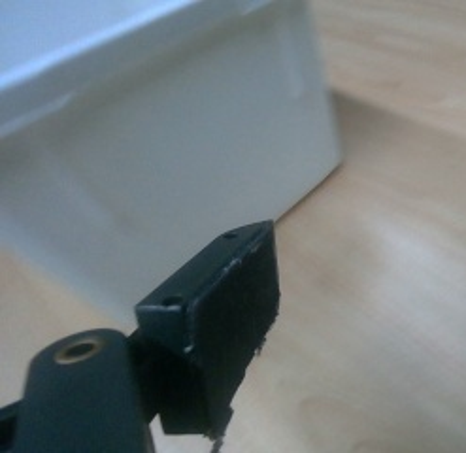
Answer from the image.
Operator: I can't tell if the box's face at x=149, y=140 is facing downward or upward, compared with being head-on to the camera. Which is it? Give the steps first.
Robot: Normal (right, down, forward): x=0.57, y=0.47, z=-0.67
Result: Downward.
